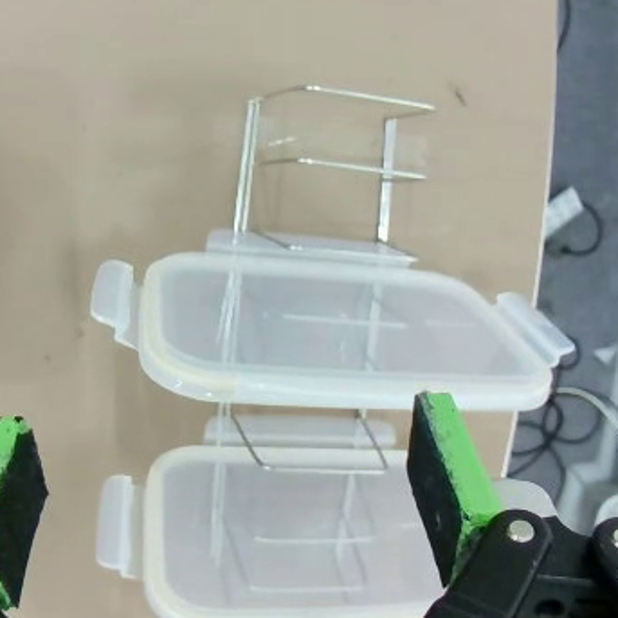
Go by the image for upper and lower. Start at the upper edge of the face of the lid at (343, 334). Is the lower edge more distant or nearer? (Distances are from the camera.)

Nearer.

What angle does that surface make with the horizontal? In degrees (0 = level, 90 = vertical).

77°.

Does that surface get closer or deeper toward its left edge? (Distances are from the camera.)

Closer.

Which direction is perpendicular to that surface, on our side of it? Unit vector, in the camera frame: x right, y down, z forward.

[0.17, -0.91, -0.39]

